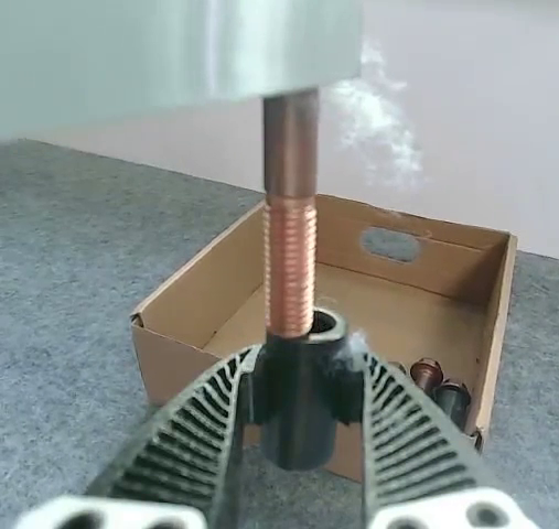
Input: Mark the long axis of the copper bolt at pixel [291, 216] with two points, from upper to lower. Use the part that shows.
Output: [291, 89] and [291, 337]
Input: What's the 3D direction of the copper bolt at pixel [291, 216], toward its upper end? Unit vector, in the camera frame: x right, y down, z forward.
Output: (-0.01, -0.87, -0.50)
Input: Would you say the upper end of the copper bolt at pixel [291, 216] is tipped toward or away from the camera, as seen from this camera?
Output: toward
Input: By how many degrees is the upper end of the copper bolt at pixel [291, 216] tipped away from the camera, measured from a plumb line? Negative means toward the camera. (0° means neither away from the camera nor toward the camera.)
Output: 3
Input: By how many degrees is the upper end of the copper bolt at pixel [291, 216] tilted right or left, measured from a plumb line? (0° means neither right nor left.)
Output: 0 deg
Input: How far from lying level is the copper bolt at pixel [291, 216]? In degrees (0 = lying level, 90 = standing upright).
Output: 87 deg
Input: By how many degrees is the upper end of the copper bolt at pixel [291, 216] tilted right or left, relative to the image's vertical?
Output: 0 deg
